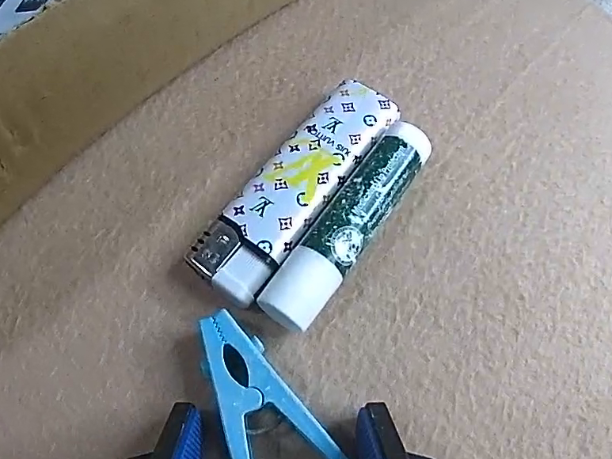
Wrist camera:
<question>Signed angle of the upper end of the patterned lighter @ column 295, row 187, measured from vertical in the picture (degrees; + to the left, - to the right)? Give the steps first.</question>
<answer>Ends: upper column 377, row 89; lower column 214, row 287
Result: -39</answer>
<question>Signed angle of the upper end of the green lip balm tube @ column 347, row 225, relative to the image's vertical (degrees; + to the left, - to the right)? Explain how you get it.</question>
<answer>Ends: upper column 415, row 126; lower column 278, row 323
Result: -35</answer>
